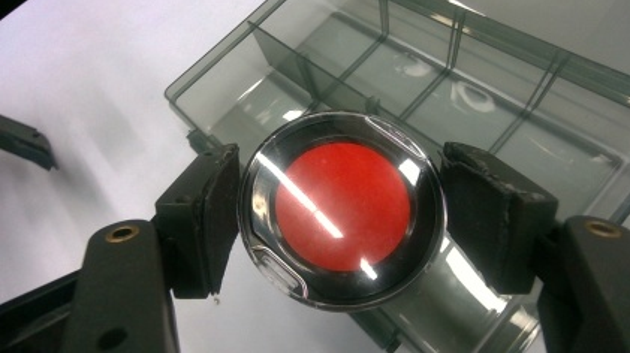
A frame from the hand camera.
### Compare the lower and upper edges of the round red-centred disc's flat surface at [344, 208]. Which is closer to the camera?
the lower edge

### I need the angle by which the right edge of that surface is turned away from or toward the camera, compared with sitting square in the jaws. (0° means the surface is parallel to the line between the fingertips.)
3 degrees toward the camera

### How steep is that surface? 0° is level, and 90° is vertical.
11 degrees

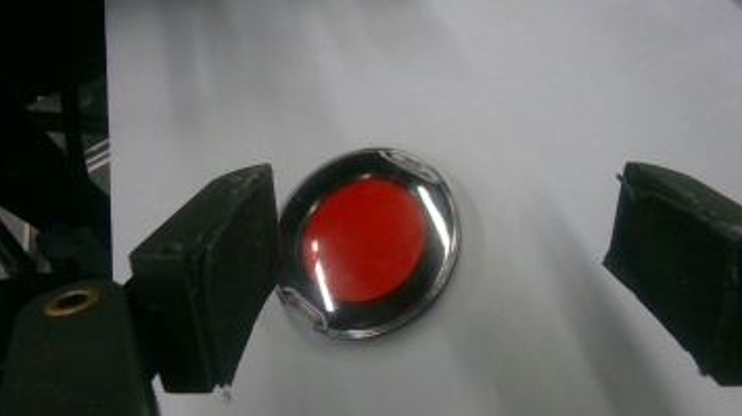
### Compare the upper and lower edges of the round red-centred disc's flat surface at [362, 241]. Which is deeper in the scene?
the upper edge

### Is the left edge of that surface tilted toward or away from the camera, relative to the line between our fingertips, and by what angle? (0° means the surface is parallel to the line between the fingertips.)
16 degrees away from the camera

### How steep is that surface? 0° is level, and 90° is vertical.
1 degree

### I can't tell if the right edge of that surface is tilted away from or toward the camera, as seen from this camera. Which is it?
toward the camera

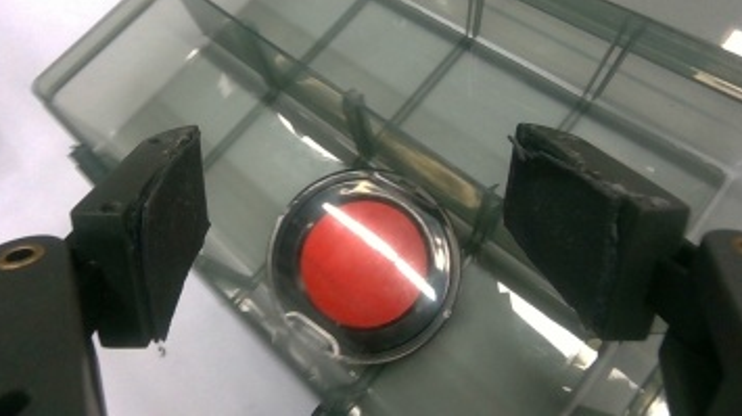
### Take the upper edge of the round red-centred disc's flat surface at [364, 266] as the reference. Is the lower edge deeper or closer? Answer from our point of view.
closer

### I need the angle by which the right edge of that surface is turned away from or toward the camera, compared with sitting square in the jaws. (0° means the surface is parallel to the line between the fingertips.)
10 degrees toward the camera

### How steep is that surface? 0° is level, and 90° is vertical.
3 degrees

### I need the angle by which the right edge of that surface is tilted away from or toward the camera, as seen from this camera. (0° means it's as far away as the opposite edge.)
4 degrees toward the camera

